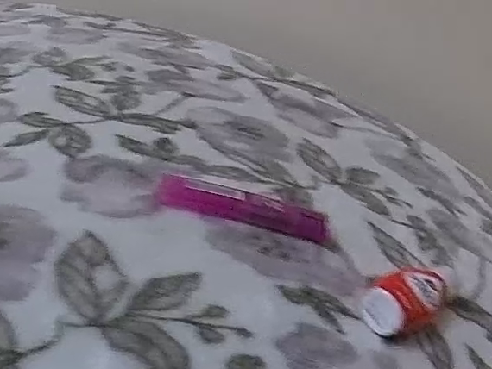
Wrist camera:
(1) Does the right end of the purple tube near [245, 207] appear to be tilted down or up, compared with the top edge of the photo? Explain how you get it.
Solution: Ends: right [330, 233]; left [157, 189]
Result: Down.
